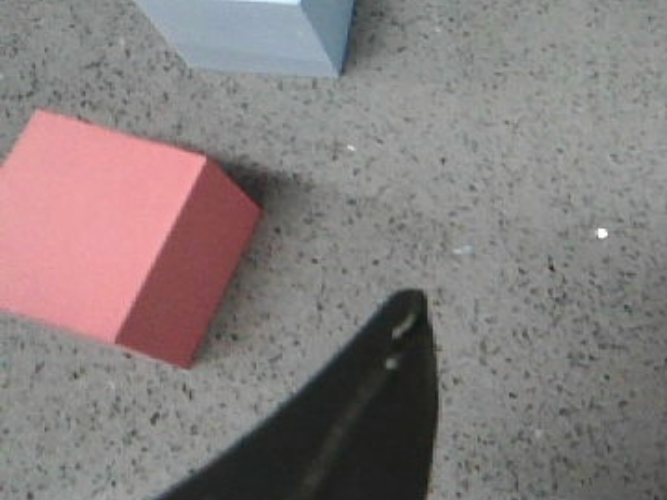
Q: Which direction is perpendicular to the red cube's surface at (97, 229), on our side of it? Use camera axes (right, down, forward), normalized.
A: [-0.22, -0.25, -0.94]
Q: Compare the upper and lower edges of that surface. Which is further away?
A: upper
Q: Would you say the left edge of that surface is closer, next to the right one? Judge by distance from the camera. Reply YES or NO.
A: NO
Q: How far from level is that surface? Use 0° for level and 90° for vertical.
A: 0 degrees
